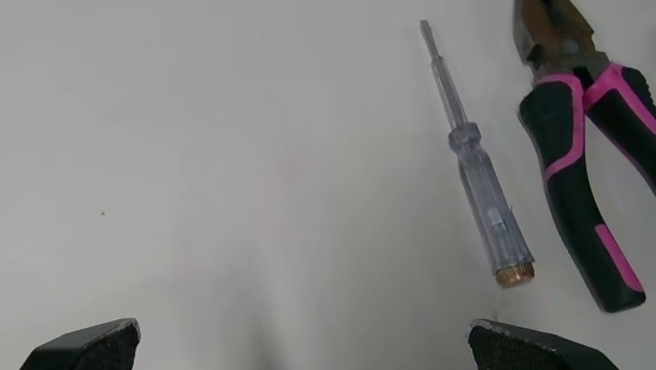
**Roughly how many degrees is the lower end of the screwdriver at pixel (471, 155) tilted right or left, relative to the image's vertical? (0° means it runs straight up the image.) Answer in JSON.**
{"direction": "right", "degrees": 20}

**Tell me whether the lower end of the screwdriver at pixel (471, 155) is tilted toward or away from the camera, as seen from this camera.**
Toward

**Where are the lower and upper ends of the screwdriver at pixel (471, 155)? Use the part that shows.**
(518, 284) and (421, 20)

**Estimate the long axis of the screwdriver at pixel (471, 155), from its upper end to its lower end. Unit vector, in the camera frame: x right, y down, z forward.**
x=0.19, y=0.81, z=-0.55

